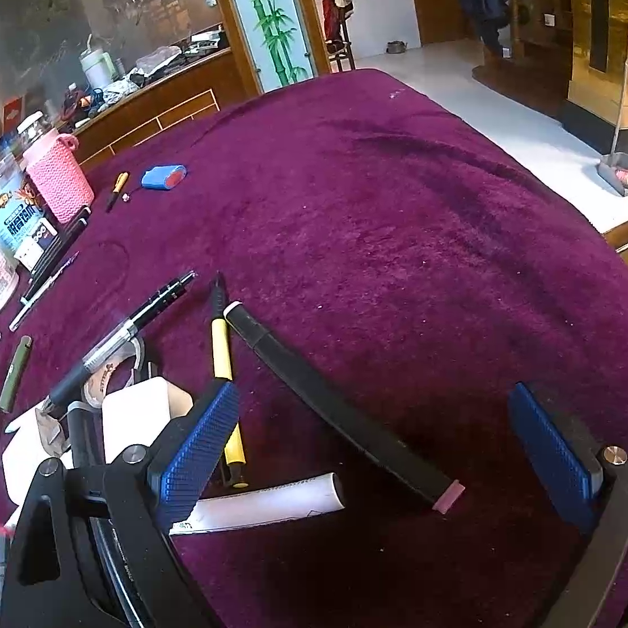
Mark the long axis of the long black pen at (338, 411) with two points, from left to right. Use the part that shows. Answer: (231, 308) and (454, 501)
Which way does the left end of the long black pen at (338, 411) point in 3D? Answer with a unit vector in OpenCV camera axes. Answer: (-0.62, -0.46, 0.64)
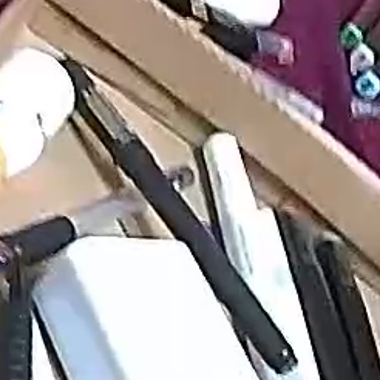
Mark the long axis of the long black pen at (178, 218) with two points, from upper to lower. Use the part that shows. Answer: (63, 68) and (290, 371)
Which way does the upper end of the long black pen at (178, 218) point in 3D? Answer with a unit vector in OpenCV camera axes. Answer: (-0.56, -0.71, 0.42)
